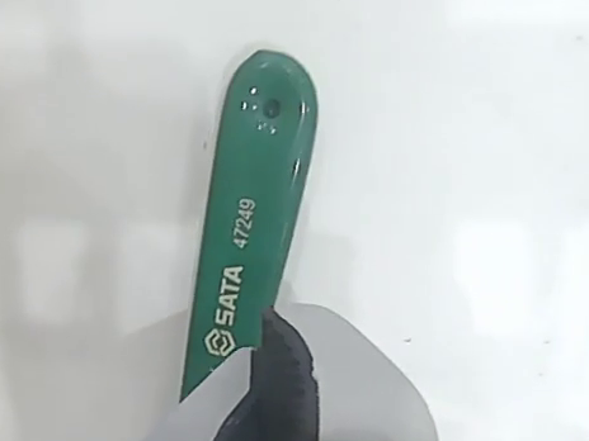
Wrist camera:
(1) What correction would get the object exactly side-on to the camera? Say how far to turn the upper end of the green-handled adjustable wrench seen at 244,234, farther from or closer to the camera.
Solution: Turn it 15 deg farther from the camera.
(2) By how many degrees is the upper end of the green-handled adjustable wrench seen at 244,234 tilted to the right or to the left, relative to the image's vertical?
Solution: 13 deg to the right.
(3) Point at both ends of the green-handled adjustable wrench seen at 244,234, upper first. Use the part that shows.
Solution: 286,54 and 205,401
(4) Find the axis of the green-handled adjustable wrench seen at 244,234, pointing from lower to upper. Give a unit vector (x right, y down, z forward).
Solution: [0.25, -0.95, -0.20]
